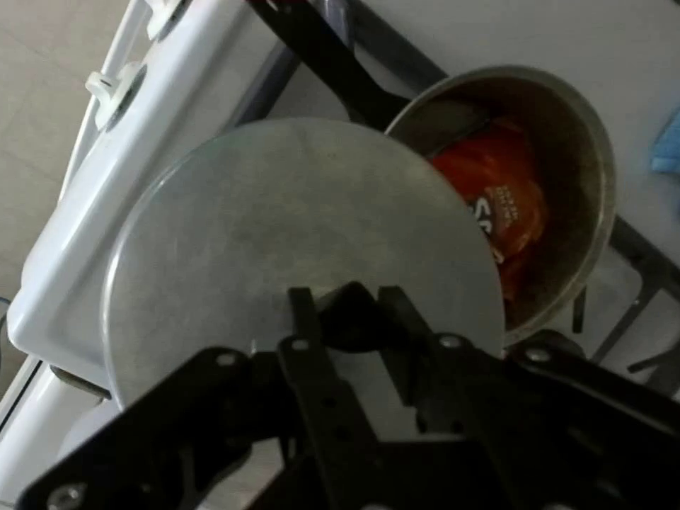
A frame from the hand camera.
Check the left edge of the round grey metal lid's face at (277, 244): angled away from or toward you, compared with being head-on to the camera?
Toward me.
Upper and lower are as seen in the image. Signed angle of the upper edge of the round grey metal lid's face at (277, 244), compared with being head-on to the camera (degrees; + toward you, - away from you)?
-7
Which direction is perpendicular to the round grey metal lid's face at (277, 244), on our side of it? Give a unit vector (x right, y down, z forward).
(0.29, -0.10, -0.95)
